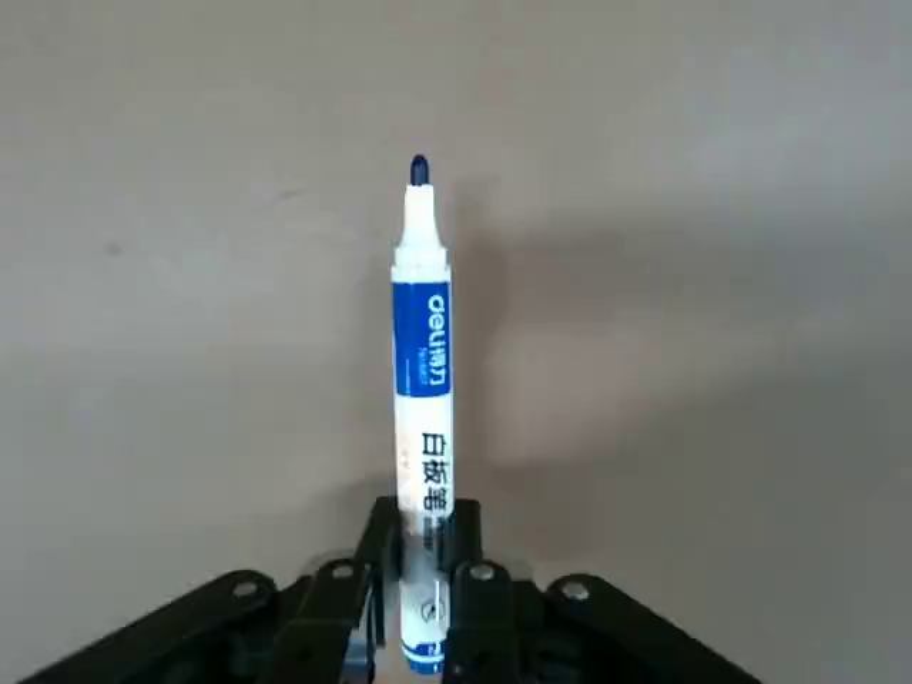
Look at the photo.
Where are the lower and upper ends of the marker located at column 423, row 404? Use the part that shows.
column 427, row 673 and column 419, row 156

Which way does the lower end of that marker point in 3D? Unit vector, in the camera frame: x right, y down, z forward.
[0.00, 0.99, 0.16]

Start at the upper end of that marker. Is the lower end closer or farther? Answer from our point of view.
Farther

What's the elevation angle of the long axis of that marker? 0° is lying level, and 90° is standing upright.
2°

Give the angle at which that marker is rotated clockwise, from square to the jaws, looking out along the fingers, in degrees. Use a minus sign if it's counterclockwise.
0

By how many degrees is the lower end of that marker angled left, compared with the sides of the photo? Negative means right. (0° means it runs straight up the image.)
-1

